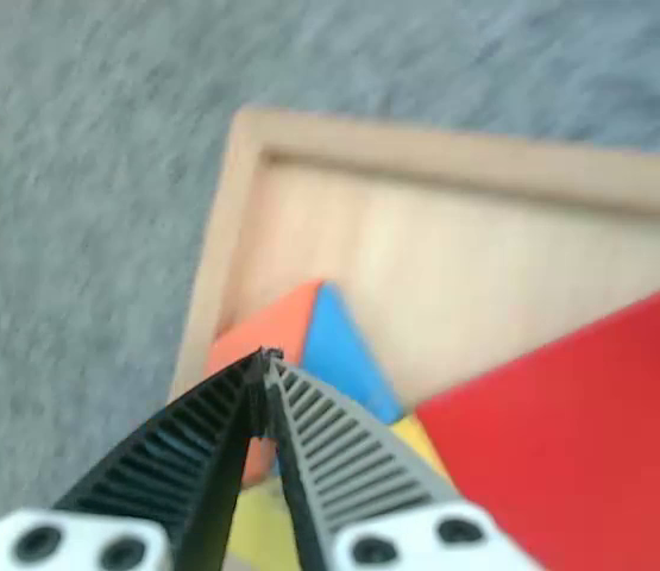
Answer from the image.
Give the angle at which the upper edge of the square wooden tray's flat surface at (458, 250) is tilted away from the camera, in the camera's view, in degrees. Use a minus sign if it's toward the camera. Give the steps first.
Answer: Normal (right, down, forward): (-0.38, -0.05, -0.92)
Result: 6
